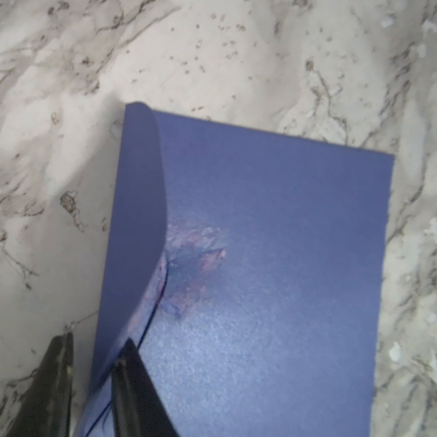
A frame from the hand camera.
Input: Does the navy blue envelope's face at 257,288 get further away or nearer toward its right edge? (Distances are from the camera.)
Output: further away
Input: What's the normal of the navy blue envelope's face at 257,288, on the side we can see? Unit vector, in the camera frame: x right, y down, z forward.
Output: x=0.54, y=0.02, z=-0.84
